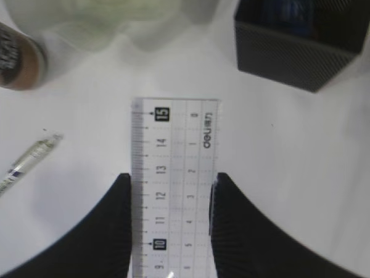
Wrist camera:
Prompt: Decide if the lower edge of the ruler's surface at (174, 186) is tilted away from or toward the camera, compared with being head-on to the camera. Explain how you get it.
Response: Normal (right, down, forward): (0.02, 0.23, -0.97)
Result: Away.

